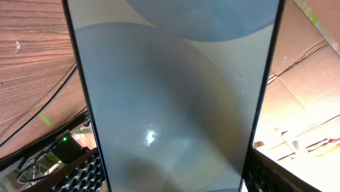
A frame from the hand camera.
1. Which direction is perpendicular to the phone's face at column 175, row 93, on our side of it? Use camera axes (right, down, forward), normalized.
(-0.02, 0.40, -0.92)
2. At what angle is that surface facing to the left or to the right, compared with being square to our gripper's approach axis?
to the left by 1°
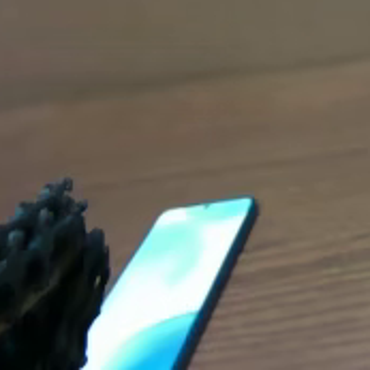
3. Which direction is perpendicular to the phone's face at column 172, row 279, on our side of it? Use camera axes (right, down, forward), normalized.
(-0.39, -0.79, -0.48)
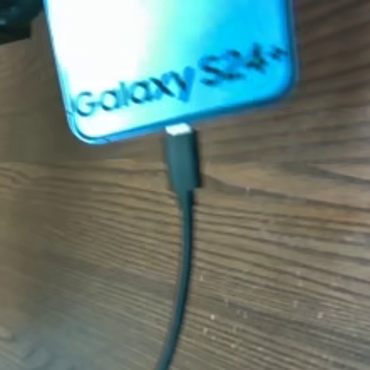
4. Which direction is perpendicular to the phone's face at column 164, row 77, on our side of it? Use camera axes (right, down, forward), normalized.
(-0.17, 0.11, -0.98)
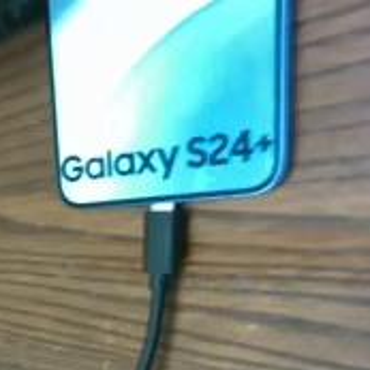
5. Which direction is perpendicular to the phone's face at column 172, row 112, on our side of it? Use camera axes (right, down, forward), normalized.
(-0.50, 0.07, -0.86)
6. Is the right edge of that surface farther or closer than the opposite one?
closer
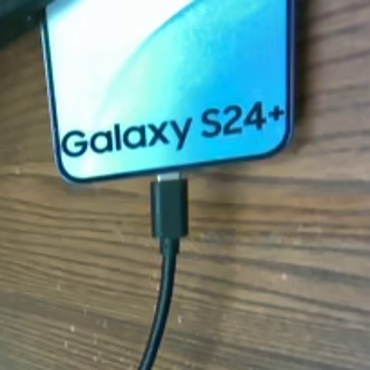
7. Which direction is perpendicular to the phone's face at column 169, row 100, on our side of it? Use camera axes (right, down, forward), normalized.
(0.07, 0.14, -0.99)
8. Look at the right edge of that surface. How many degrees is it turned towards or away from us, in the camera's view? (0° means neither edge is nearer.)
away from us by 2°
